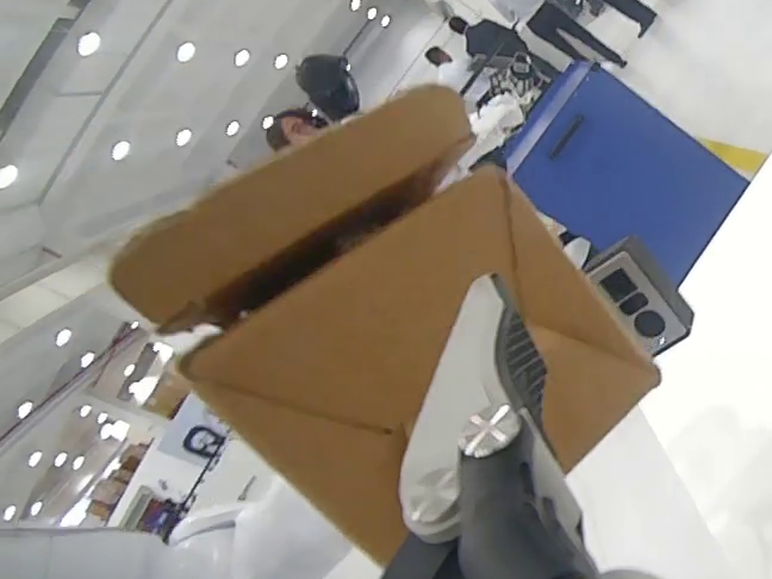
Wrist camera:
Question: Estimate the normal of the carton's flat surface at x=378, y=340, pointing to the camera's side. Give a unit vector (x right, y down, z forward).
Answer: (0.10, 0.14, -0.98)

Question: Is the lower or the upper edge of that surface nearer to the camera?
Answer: upper

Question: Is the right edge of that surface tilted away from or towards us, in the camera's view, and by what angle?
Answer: away by 6°

